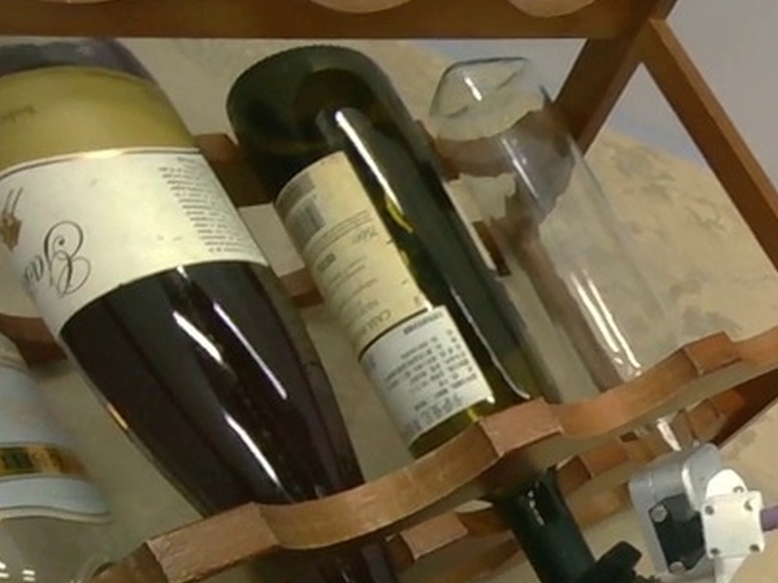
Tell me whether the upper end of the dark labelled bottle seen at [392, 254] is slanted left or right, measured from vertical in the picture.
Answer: Left.
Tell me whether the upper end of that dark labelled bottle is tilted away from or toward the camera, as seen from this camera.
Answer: Away from the camera.
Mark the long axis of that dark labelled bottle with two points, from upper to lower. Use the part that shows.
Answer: [288, 50] and [481, 427]
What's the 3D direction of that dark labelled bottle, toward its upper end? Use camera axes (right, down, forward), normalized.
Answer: [-0.37, -0.85, 0.37]
